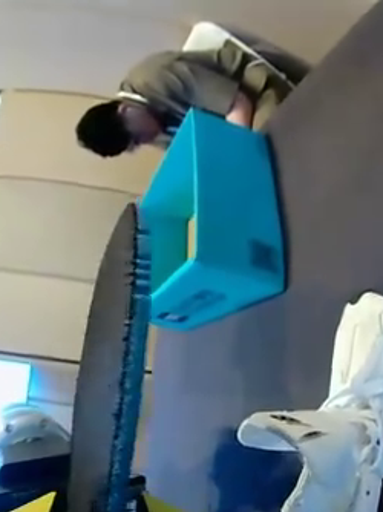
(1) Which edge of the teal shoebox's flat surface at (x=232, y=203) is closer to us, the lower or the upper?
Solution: Lower.
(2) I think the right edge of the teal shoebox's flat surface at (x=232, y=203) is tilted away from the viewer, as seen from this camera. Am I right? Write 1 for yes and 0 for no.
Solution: 1
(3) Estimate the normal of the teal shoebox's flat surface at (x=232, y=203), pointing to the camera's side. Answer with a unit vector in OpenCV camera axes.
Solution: x=0.41, y=-0.37, z=-0.83
